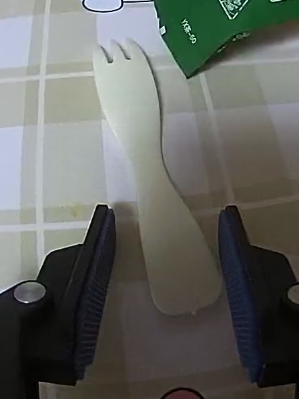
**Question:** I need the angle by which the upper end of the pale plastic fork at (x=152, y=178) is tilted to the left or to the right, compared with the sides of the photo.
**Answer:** 16 degrees left

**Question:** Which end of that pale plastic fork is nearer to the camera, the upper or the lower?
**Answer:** Lower

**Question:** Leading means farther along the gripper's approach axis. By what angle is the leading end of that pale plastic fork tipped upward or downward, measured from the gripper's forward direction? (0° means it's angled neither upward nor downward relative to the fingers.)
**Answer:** 41 degrees up

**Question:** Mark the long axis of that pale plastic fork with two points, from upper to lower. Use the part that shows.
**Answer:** (x=113, y=42) and (x=192, y=312)

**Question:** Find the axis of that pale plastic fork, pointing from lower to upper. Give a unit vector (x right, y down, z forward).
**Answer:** [-0.25, -0.90, 0.35]

